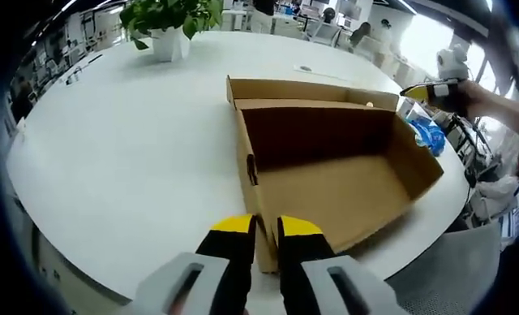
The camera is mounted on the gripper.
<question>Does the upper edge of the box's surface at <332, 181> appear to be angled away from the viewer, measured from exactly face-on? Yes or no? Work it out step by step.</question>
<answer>Normal (right, down, forward): (0.11, -0.60, -0.79)
Result: Yes</answer>
